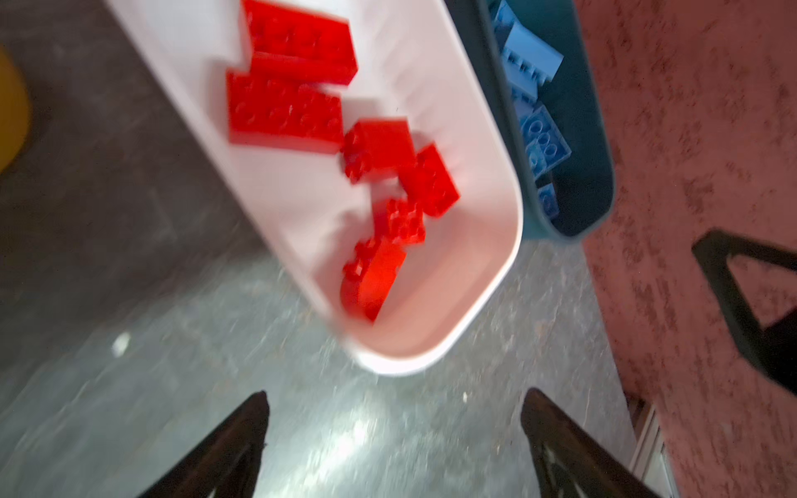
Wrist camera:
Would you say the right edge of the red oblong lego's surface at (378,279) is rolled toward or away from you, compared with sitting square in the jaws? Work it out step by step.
Normal (right, down, forward): [0.50, -0.10, -0.86]
Line between the fingertips: [1.00, 0.00, 0.02]
Result: Away from me.
